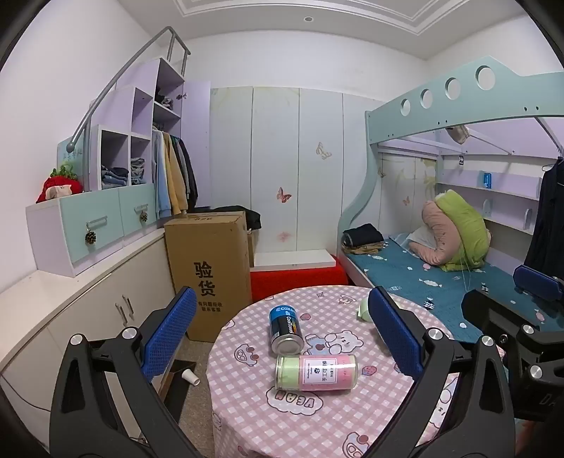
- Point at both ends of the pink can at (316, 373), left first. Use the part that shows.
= (275, 372) and (357, 372)
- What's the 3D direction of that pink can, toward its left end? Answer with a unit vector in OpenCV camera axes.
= (-0.99, -0.01, 0.12)
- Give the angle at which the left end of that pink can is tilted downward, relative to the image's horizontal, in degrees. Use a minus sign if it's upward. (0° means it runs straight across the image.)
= 0
